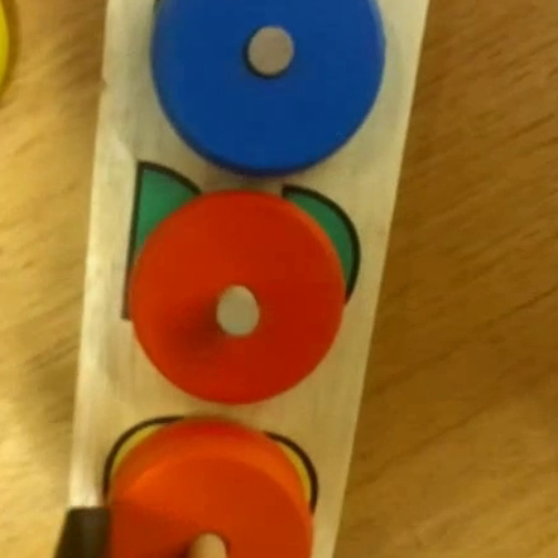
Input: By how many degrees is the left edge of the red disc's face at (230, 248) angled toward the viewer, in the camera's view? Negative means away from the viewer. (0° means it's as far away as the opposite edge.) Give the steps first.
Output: Normal (right, down, forward): x=0.08, y=0.15, z=-0.99
Result: 2
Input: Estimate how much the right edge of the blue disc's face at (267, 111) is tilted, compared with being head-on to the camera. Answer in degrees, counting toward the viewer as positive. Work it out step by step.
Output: Normal (right, down, forward): x=0.08, y=0.16, z=-0.98
Result: -4
